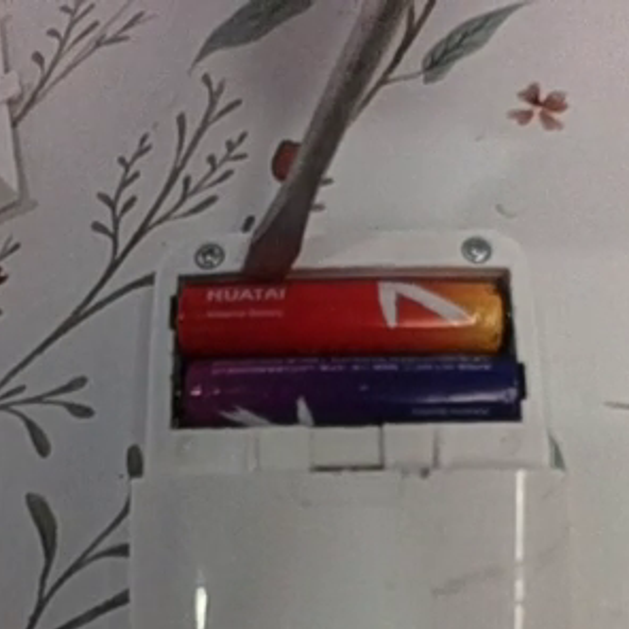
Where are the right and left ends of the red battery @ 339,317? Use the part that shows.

504,319 and 175,322

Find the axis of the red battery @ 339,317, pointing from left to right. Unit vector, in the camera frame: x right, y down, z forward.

x=1.00, y=-0.01, z=-0.06

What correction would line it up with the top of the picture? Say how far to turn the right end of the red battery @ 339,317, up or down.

0 deg

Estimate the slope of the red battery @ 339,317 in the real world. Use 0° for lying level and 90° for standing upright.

1 deg

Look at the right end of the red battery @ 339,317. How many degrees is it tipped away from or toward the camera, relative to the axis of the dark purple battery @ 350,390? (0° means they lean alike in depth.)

1 deg toward the camera

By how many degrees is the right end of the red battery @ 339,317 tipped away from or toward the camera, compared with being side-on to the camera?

1 deg toward the camera

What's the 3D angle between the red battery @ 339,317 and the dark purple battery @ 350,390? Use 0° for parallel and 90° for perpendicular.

1 deg

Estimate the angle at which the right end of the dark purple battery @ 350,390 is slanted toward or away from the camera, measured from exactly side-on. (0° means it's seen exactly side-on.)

0 deg

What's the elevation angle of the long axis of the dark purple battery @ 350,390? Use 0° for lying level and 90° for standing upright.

1 deg

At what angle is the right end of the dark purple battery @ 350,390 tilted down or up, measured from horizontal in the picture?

1 deg up

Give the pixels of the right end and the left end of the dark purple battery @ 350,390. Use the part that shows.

521,388 and 178,396

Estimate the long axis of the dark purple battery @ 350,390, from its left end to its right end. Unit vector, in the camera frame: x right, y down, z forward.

x=1.00, y=-0.03, z=-0.05

